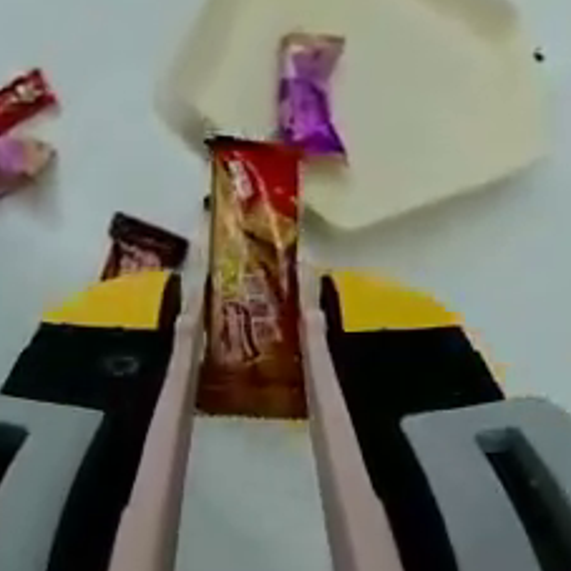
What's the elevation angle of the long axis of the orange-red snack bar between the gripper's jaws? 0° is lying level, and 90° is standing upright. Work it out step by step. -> Ends: lower (251, 419); upper (255, 137)
Axis, upper to lower (right, down, forward): x=0.03, y=0.90, z=-0.43
Up: x=0.09, y=-0.30, z=-0.95
Result: 8 degrees
